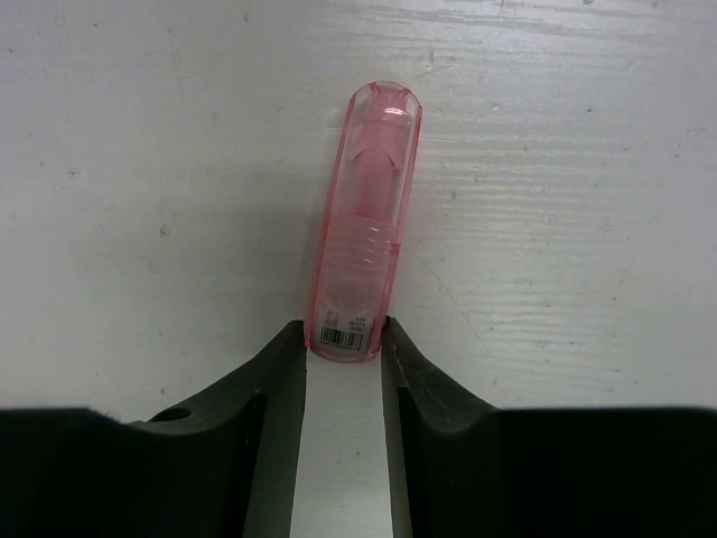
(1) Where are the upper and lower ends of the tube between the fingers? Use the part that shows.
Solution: (393, 82) and (335, 361)
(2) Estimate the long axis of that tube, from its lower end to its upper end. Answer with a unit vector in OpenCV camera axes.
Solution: (0.20, -0.97, -0.14)
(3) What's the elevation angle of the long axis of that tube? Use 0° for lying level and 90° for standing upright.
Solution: 10 degrees
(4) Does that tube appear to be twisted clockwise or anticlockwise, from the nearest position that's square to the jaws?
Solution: clockwise
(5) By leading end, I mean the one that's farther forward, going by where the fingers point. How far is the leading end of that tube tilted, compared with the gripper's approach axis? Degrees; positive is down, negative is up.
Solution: -49
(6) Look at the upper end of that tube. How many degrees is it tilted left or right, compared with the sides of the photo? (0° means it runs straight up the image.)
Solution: right by 12 degrees
